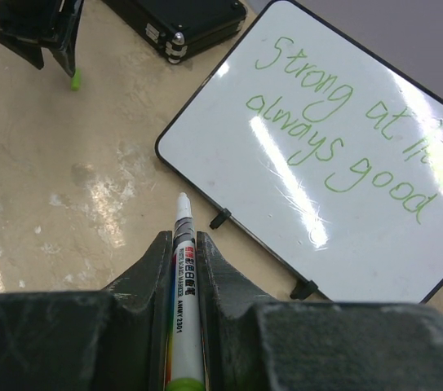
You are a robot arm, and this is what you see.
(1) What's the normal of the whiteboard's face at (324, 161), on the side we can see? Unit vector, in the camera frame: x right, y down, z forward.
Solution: x=-0.08, y=-0.06, z=-0.99
